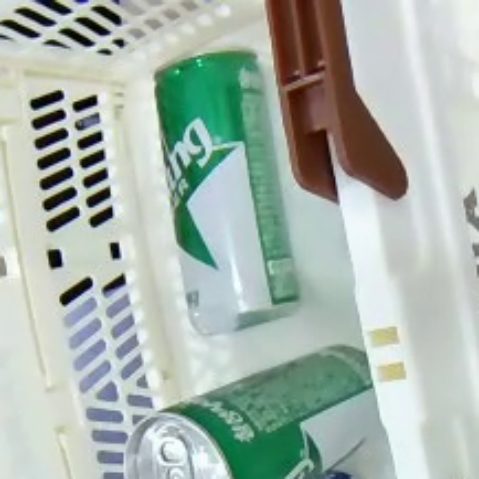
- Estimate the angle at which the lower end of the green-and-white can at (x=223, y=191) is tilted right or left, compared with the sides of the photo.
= 7 degrees right.
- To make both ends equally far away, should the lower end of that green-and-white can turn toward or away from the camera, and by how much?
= Turn it 7 degrees away from the camera.
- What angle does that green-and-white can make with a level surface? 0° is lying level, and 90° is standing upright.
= 0 degrees.
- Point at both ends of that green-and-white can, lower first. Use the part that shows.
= (x=243, y=328) and (x=207, y=54)
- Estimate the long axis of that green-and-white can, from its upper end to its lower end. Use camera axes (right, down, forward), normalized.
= (0.16, 0.98, -0.06)
